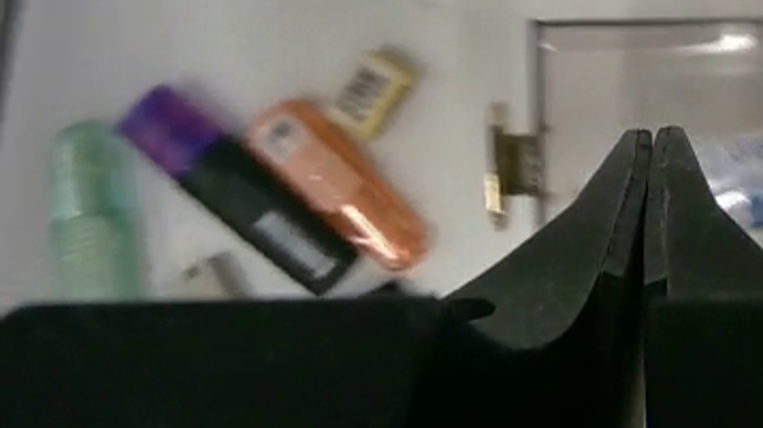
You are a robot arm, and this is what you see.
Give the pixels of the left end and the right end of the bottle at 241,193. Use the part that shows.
138,101 and 339,280
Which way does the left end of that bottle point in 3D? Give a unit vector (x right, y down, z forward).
x=-0.73, y=-0.68, z=0.04
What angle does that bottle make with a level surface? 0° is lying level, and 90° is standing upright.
3 degrees
